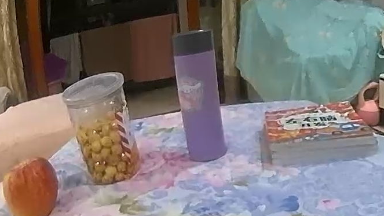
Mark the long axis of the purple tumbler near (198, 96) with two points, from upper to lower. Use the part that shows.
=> (190, 31) and (209, 161)
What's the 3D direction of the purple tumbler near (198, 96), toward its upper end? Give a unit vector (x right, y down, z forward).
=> [-0.17, -0.96, -0.22]
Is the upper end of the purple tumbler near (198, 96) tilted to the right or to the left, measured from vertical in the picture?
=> Left
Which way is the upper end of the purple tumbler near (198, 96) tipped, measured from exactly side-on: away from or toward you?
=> Toward
